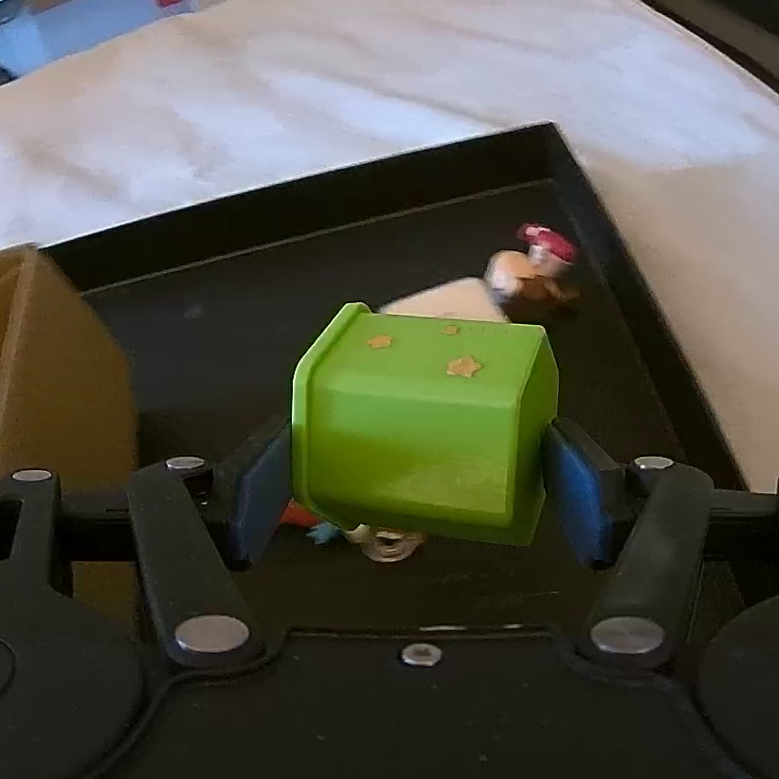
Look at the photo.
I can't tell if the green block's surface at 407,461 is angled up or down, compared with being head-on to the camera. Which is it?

down

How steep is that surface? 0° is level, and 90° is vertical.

48 deg

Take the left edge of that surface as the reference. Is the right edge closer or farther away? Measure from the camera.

closer

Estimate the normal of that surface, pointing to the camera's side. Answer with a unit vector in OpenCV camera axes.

[-0.31, 0.21, -0.93]

